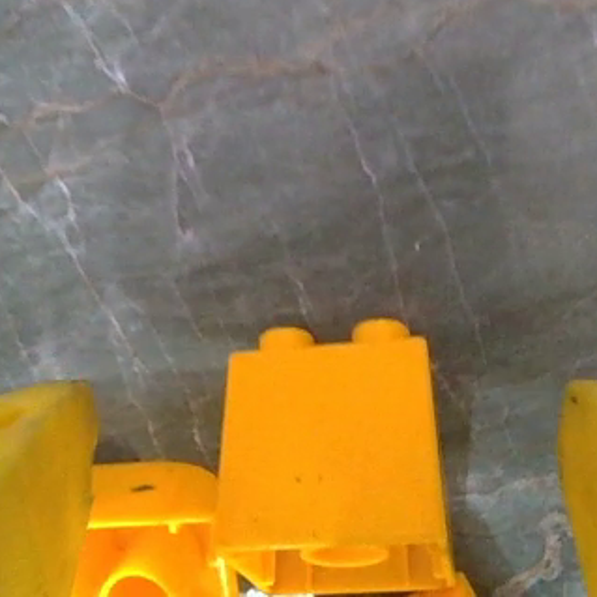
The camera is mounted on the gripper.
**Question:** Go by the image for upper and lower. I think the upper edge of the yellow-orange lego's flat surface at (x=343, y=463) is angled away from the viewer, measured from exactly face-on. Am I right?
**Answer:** yes

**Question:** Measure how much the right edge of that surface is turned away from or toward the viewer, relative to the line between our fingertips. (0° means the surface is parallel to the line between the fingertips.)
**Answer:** toward by 10°

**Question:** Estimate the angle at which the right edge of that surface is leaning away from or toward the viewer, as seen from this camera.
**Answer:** toward by 9°

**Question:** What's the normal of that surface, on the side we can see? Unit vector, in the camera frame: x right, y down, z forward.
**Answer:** (-0.21, -0.38, -0.90)

